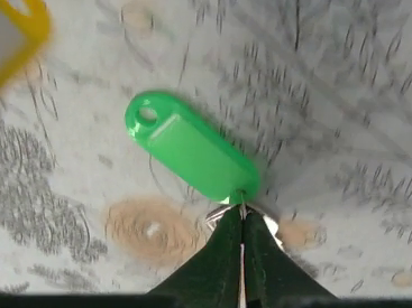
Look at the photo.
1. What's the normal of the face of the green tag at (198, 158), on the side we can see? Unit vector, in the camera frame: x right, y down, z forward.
x=-0.20, y=0.62, z=-0.76
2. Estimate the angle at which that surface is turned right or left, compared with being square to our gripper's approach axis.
8 degrees left
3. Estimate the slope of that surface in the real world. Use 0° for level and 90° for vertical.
2 degrees
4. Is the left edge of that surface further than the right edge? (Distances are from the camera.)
yes
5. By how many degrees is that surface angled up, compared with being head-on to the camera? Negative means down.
-40
